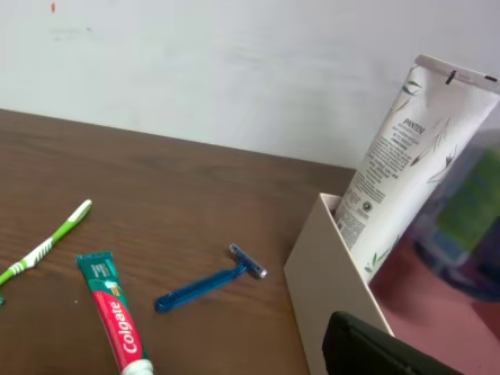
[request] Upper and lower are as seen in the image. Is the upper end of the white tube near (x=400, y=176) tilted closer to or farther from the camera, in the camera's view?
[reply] closer to the camera
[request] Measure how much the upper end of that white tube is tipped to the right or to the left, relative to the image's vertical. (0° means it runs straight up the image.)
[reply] 31° to the right
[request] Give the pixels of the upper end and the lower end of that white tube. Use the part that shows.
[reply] (x=468, y=63) and (x=344, y=270)
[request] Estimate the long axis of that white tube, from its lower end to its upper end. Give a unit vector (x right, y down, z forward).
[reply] [0.34, -0.88, -0.33]
